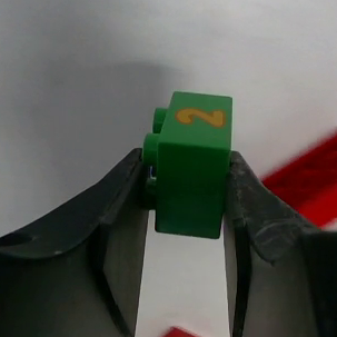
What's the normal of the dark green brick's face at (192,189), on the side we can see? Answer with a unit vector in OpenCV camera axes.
[-0.12, 0.46, -0.88]

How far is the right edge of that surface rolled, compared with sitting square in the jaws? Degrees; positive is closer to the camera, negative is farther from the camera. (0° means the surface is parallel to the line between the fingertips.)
2

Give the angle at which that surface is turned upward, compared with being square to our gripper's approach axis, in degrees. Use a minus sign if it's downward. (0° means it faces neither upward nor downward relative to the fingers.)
31

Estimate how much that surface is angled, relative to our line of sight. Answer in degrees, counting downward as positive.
30

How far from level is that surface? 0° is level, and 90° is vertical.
15°

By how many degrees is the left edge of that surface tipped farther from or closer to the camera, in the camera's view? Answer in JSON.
{"direction": "farther", "degrees": 5}

